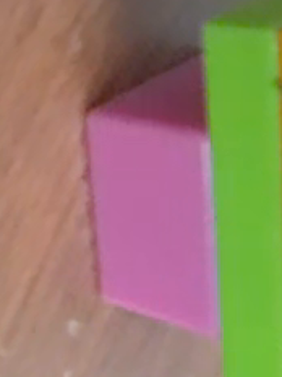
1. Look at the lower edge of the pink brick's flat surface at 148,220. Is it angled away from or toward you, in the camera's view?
away from me
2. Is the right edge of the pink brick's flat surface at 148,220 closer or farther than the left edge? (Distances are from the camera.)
closer
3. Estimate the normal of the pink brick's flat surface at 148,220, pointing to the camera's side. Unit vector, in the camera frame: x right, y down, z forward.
[-0.49, 0.37, -0.79]
